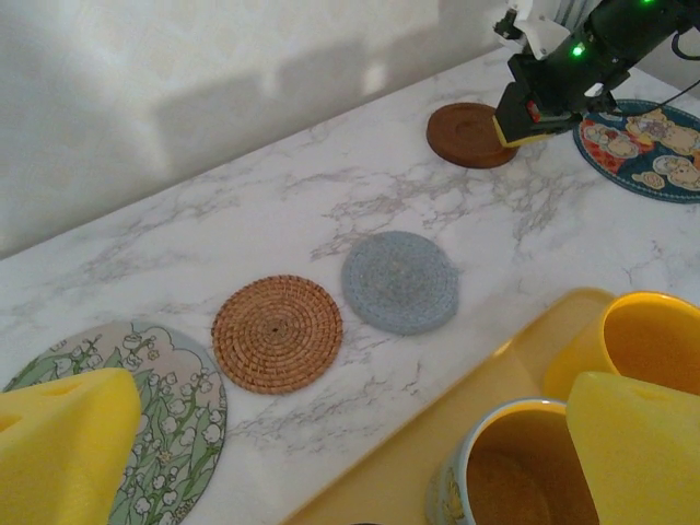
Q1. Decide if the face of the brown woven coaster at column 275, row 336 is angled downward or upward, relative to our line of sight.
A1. Up.

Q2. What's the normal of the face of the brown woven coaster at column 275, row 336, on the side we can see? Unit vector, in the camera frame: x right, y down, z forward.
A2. (0.01, -0.58, -0.81)

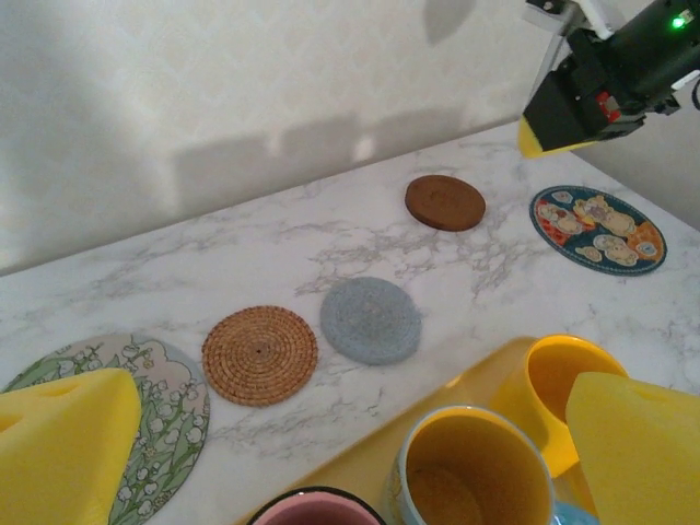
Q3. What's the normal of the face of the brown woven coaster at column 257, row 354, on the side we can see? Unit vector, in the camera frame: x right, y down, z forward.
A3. (0.09, -0.68, -0.73)

